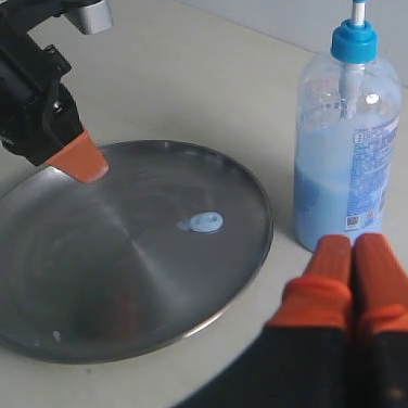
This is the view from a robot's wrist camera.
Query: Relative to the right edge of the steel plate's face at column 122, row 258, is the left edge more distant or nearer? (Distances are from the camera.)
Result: more distant
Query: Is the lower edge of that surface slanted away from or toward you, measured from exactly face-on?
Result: toward me
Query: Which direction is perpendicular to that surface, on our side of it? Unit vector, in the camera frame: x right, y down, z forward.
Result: x=-0.09, y=-0.70, z=-0.71
